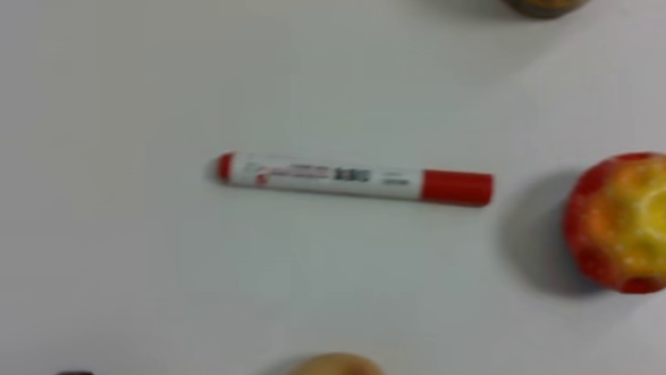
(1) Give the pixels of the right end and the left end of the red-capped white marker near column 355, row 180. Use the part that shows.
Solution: column 493, row 192 and column 216, row 167
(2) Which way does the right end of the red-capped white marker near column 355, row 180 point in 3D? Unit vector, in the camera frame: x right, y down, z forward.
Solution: x=0.99, y=0.09, z=-0.07
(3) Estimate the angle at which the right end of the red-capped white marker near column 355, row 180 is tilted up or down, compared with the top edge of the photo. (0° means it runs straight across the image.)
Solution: Down by 5 deg.
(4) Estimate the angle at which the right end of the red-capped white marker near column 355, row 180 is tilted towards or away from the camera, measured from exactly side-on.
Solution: Towards the camera by 2 deg.
